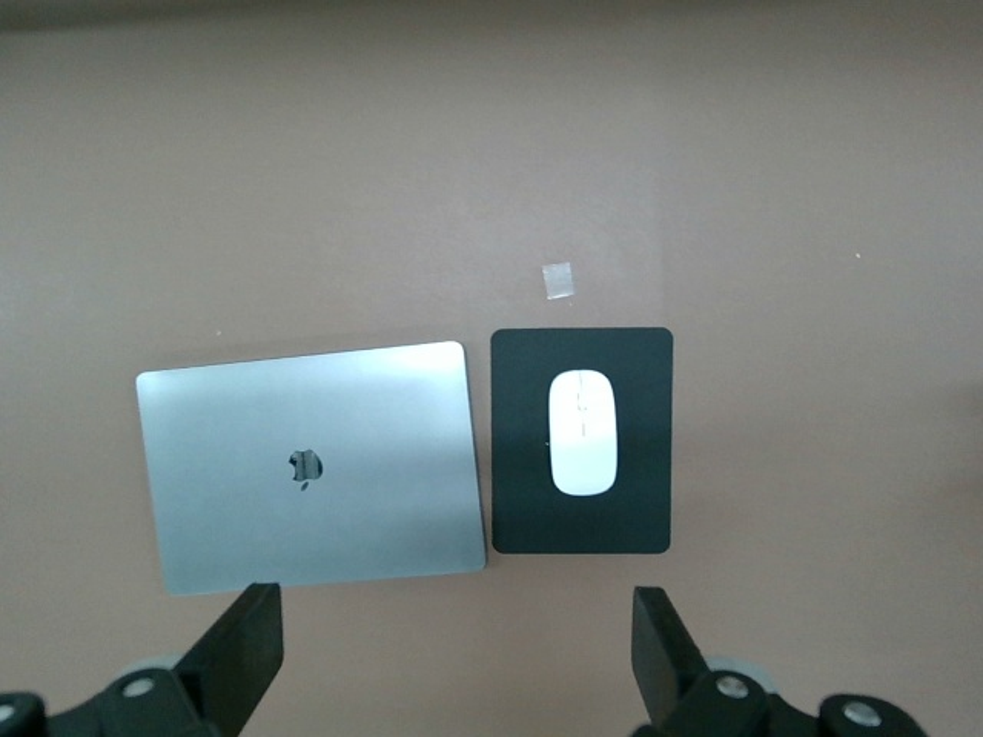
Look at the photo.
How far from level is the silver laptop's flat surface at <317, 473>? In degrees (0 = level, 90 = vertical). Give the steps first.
Normal (right, down, forward): x=-0.03, y=0.07, z=-1.00
Up: x=-0.04, y=0.06, z=-1.00
Result: 1°

